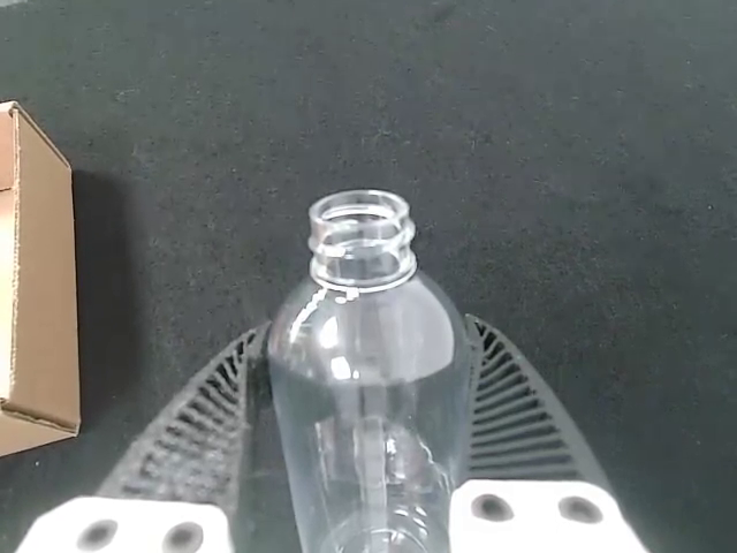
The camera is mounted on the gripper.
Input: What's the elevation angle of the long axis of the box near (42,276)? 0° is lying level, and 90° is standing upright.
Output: 3°
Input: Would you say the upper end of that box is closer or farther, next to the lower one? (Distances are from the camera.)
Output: farther
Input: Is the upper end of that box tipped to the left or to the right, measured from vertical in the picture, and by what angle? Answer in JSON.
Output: {"direction": "left", "degrees": 2}
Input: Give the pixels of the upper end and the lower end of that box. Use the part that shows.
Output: (36,103) and (50,448)
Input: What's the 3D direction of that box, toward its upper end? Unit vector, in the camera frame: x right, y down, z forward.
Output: (-0.29, -0.88, 0.39)
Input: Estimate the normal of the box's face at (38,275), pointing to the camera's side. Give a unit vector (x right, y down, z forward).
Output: (0.96, -0.28, 0.09)
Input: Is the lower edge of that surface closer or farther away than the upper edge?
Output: closer
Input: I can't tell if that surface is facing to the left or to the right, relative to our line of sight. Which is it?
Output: right
